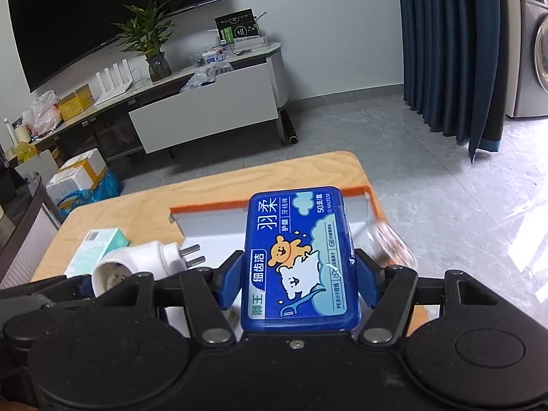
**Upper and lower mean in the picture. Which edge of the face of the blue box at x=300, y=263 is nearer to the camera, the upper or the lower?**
Lower.

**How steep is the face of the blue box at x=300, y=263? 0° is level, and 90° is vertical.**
10 degrees.

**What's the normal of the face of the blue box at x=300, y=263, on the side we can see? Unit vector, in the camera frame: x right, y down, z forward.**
(-0.14, -0.63, -0.76)

